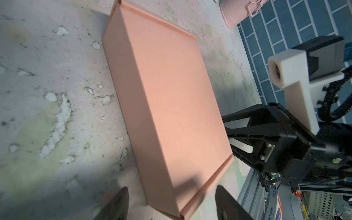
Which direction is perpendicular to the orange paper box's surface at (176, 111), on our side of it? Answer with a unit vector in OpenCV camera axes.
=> [0.67, -0.32, -0.67]
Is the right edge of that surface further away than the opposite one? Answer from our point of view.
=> yes
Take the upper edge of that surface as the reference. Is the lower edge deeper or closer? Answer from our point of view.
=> closer
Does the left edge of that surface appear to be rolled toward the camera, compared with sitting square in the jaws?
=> yes
